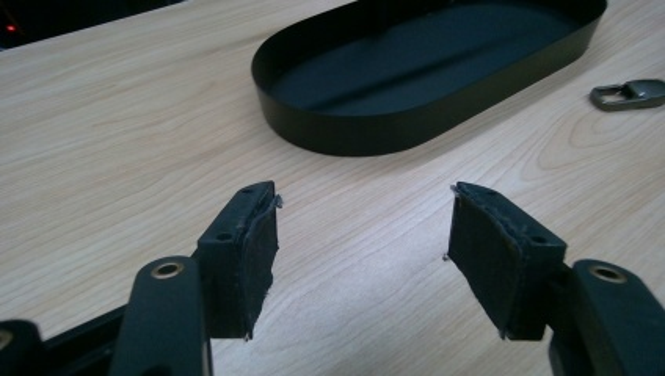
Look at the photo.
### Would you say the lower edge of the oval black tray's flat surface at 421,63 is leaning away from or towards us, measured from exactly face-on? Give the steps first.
Normal (right, down, forward): (-0.08, -0.66, -0.74)
Result: Towards.

